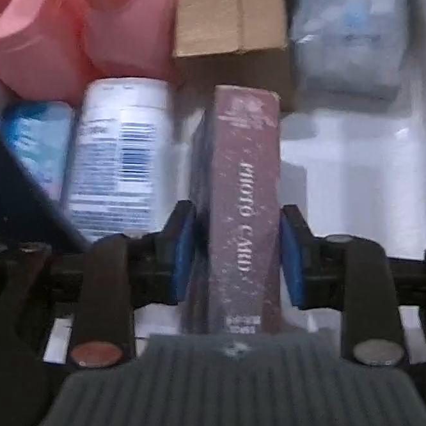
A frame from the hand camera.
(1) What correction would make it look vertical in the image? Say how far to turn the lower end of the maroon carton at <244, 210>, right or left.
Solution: turn it right by 3 degrees
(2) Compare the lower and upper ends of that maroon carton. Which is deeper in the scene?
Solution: upper
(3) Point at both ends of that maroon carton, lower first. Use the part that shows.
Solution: <238, 334> and <250, 86>
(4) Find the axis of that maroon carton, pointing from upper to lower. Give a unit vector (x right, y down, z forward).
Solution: x=-0.07, y=0.97, z=-0.23
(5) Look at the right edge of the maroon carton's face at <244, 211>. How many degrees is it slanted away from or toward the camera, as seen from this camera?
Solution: away by 7 degrees
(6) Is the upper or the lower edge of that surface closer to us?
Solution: lower
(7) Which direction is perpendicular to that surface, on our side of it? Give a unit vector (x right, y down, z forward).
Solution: x=0.06, y=-0.22, z=-0.97
